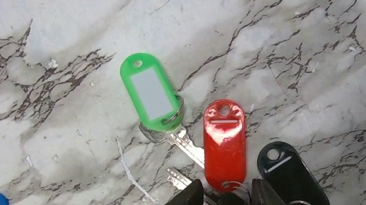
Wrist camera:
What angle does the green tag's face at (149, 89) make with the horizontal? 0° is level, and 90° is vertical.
14 degrees.
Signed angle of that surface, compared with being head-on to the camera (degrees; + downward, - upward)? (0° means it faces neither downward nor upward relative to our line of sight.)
-27
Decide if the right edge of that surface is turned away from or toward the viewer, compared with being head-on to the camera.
Toward.
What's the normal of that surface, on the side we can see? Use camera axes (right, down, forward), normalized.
x=-0.16, y=-0.40, z=-0.90
